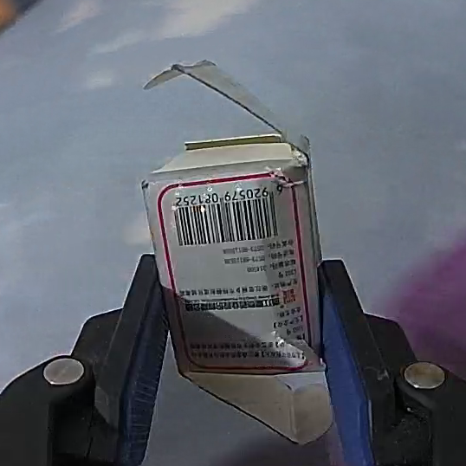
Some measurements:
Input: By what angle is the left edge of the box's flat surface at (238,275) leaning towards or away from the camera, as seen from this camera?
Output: Away from the camera by 7°
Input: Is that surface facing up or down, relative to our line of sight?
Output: Down
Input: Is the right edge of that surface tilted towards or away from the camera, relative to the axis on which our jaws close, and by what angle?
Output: Towards the camera by 7°
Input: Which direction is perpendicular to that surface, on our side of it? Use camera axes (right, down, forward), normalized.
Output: [-0.13, 0.27, -0.95]
